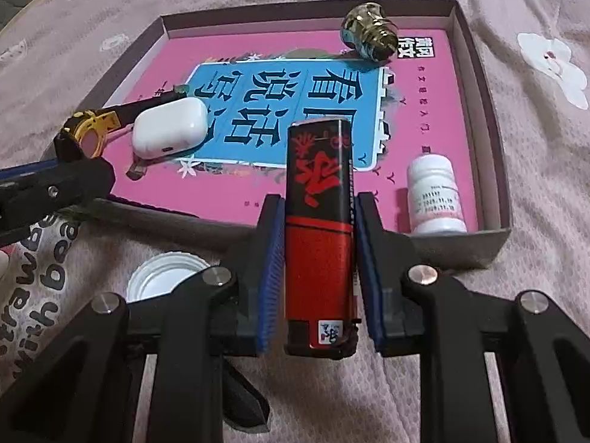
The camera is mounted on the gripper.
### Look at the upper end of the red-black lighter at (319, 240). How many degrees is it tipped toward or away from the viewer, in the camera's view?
7 degrees away

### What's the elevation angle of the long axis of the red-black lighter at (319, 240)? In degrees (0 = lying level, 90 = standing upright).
18 degrees

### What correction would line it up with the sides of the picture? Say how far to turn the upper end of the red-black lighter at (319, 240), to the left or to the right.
turn it 2 degrees right

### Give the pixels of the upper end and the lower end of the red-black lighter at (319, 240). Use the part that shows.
(314, 118) and (324, 360)

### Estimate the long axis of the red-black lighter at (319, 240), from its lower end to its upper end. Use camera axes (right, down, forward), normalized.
[-0.02, -0.99, 0.16]

